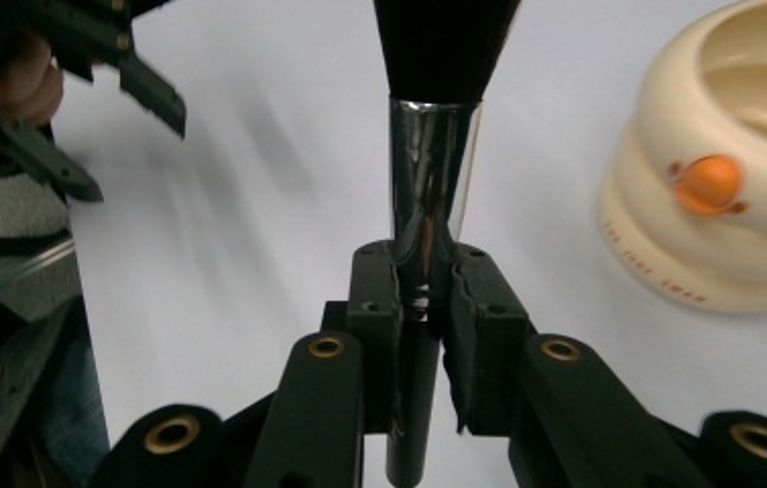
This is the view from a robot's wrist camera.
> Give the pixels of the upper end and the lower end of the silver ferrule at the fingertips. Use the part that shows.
(437,100) and (419,301)
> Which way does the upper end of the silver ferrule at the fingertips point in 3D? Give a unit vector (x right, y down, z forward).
[0.03, -0.87, -0.49]
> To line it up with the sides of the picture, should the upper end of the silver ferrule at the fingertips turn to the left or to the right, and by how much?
Turn it to the left by 5 degrees
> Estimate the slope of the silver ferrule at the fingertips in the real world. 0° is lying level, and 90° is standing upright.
56 degrees
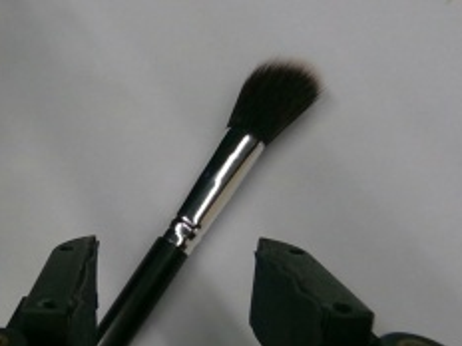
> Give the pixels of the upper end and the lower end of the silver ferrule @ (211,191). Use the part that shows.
(249,134) and (175,246)
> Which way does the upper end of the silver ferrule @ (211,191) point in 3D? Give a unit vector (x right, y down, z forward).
[0.51, -0.79, 0.34]
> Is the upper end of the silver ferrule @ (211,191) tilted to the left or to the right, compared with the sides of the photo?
To the right
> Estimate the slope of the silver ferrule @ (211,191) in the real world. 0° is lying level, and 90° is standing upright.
2 degrees
